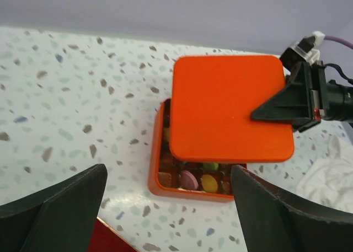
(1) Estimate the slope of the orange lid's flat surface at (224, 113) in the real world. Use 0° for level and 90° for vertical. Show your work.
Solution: Normal (right, down, forward): [-0.08, -0.31, -0.95]
Up: [0.32, -0.43, -0.84]
Result: 25 degrees
